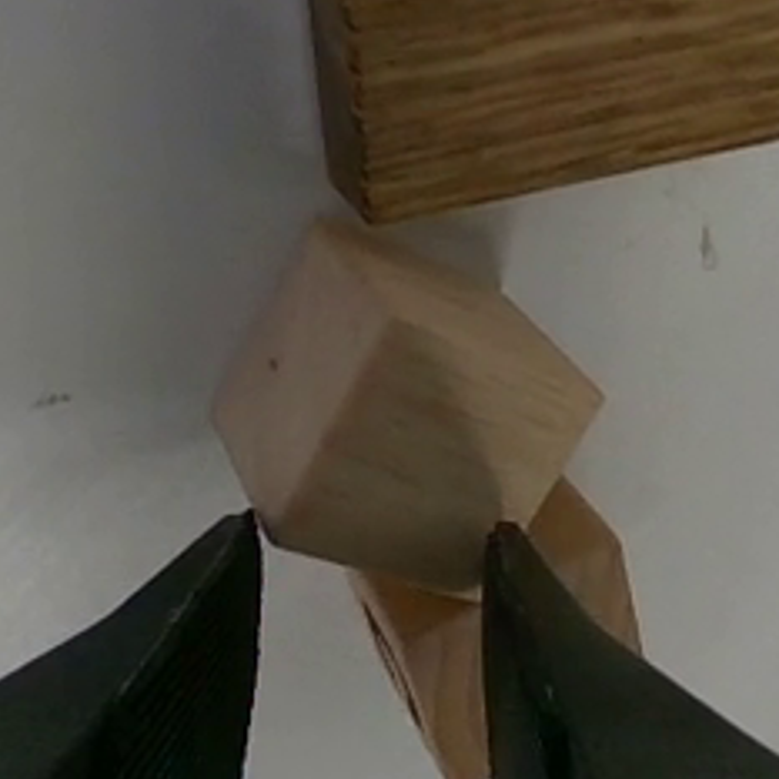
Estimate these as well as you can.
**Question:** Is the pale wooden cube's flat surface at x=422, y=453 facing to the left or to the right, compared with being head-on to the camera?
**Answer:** Right

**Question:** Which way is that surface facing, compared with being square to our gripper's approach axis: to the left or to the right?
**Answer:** Right

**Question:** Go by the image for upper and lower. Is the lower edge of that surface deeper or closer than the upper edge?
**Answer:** Deeper

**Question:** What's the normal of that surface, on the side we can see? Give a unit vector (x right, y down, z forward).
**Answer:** x=0.26, y=0.39, z=-0.88

